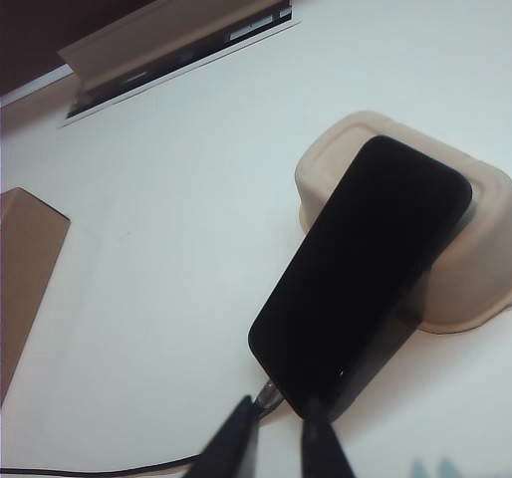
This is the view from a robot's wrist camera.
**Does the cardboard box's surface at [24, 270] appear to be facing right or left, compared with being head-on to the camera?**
right

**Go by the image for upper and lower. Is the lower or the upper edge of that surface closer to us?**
the lower edge

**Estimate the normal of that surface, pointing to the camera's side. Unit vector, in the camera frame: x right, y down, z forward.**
(0.85, -0.26, -0.46)

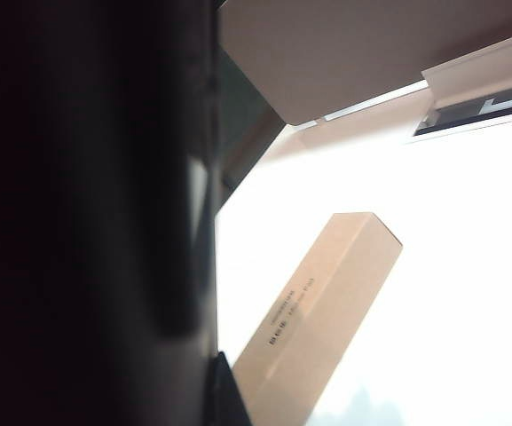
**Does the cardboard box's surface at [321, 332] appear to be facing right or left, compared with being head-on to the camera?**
right

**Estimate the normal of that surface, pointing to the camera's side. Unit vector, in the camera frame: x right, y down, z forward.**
(0.49, -0.06, -0.87)

